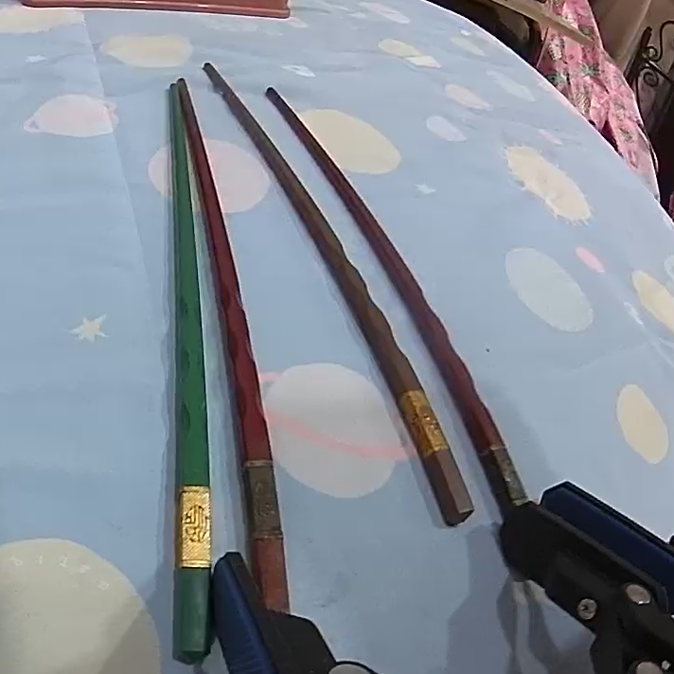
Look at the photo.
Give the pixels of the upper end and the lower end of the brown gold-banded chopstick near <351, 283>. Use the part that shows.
<205, 64> and <462, 521>
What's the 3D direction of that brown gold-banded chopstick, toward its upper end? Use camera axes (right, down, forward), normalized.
x=-0.38, y=-0.78, z=0.50
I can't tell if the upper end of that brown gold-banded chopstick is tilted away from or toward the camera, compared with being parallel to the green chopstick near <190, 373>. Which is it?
toward the camera
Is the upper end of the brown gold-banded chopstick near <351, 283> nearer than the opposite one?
no
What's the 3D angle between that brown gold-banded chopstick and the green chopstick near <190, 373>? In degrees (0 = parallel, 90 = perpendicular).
14°
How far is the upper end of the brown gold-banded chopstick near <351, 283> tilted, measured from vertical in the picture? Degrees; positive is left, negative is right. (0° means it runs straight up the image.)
29
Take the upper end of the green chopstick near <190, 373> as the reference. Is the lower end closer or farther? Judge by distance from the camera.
closer
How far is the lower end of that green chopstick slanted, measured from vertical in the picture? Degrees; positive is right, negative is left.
2
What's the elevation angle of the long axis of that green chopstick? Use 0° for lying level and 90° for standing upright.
0°
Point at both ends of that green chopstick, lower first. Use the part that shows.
<191, 663> and <172, 84>
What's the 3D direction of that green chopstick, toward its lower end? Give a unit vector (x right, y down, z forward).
x=0.17, y=0.77, z=-0.61
